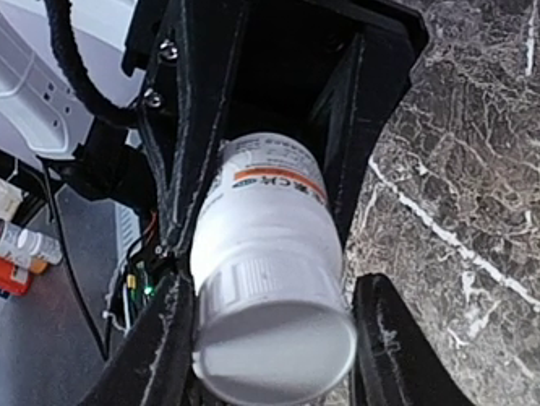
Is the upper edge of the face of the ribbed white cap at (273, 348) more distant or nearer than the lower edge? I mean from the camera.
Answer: Nearer.
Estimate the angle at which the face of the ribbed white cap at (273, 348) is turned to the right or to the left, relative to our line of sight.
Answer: Right by 5 degrees.
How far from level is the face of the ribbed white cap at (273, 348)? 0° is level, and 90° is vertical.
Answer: 65 degrees.
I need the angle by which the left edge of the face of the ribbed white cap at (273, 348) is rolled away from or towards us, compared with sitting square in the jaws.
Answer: Towards by 4 degrees.
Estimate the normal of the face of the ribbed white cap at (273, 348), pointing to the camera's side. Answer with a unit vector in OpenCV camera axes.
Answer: (0.07, 0.37, -0.93)
